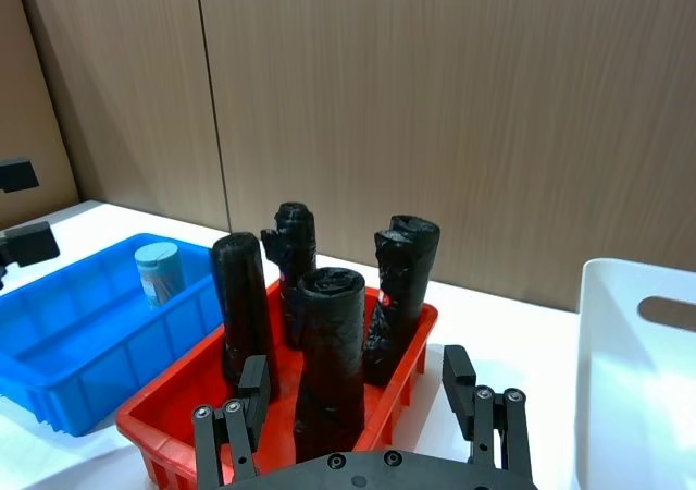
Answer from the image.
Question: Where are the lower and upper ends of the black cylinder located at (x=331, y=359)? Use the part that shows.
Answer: (x=326, y=462) and (x=335, y=268)

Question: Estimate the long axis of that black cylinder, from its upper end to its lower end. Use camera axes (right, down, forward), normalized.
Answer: [-0.05, 0.92, 0.39]

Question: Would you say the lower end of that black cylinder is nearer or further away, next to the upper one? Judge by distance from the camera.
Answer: Further away

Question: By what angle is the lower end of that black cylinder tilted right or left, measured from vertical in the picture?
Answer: Left by 3 degrees

